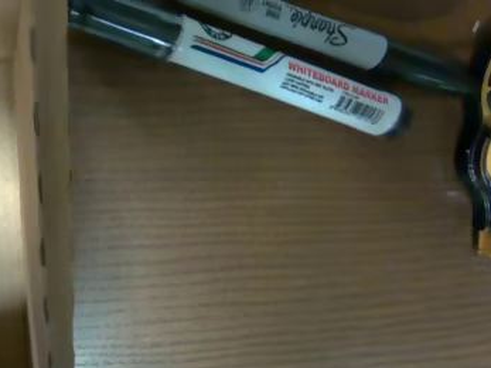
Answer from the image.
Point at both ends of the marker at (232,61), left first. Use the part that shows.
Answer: (69,9) and (408,120)
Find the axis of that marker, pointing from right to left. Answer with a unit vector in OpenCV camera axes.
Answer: x=-0.86, y=-0.25, z=-0.45
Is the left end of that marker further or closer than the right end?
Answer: Closer
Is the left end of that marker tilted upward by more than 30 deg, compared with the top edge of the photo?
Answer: Nope
